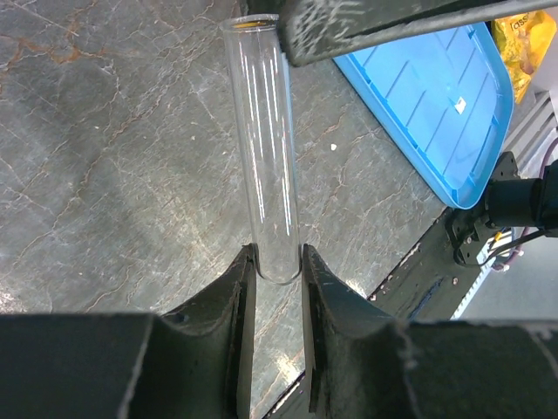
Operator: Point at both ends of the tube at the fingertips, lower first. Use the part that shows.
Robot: (281, 285) and (255, 14)
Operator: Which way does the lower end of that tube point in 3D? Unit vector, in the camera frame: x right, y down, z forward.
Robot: x=0.08, y=0.91, z=0.42
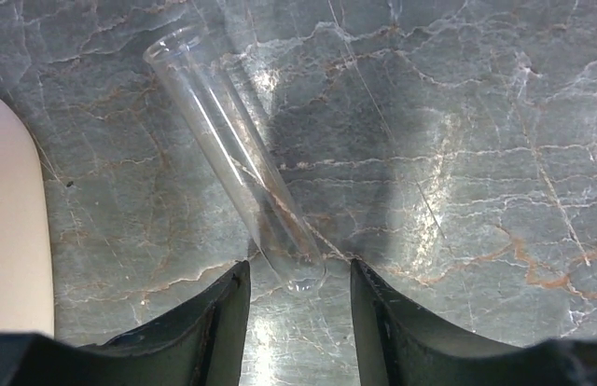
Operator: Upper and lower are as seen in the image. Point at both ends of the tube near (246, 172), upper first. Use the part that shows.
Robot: (172, 33) and (310, 294)
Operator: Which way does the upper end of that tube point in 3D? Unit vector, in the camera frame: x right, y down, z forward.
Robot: x=-0.43, y=-0.87, z=-0.26
